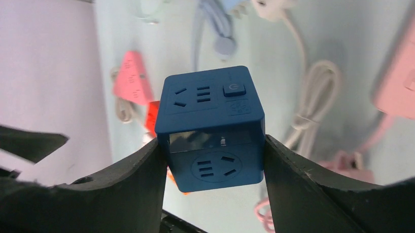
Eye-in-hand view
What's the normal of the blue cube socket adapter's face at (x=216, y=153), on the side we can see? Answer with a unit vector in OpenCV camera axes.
x=0.02, y=0.58, z=-0.82
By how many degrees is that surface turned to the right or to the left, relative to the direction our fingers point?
Right by 3 degrees.
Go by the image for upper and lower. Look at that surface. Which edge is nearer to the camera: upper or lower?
Upper.
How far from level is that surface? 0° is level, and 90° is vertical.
50 degrees.
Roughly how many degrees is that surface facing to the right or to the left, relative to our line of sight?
Right by 4 degrees.
